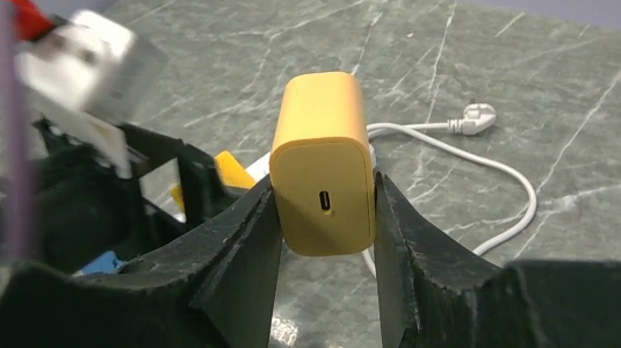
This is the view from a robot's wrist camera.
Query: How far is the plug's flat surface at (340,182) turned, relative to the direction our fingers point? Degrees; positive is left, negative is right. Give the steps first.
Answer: Normal (right, down, forward): [-0.03, 0.56, -0.83]
Fingers: [0.05, -0.83, 0.56]
Result: -3
